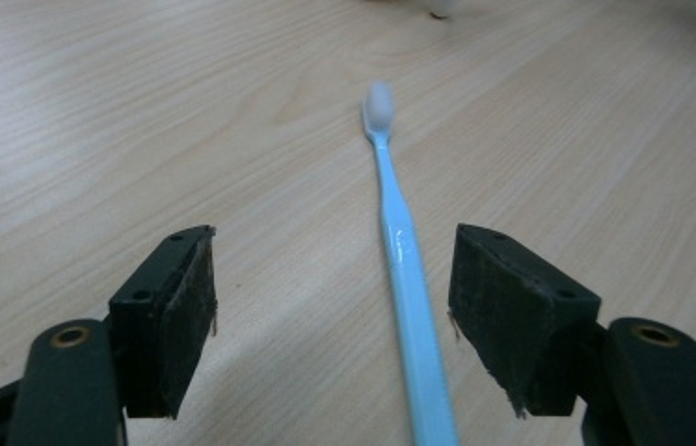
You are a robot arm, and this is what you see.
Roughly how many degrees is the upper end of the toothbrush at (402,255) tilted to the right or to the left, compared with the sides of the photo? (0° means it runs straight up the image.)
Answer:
left by 10 deg
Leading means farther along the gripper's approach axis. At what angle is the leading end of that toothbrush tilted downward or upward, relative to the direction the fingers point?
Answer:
up by 36 deg
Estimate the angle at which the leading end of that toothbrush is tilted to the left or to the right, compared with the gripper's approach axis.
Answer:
left by 1 deg
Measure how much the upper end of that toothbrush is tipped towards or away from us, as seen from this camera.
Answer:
away by 37 deg
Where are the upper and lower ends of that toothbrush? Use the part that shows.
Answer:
(370,83) and (437,445)
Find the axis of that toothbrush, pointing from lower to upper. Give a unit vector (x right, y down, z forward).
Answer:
(-0.08, -0.80, 0.59)
